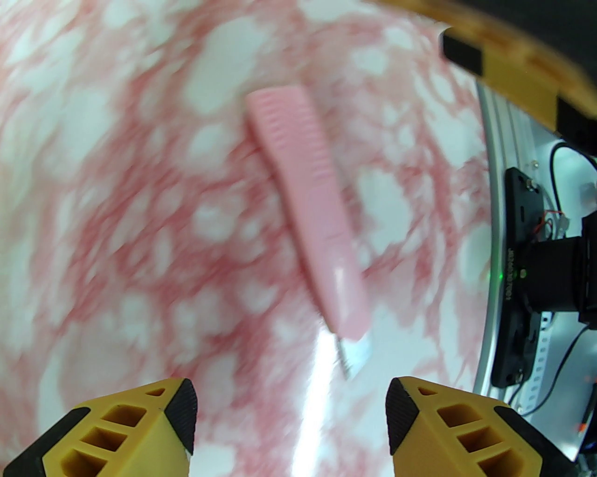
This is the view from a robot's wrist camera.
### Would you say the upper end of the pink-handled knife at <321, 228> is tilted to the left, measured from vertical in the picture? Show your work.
Ends: upper <273, 85>; lower <364, 373>
Result: yep

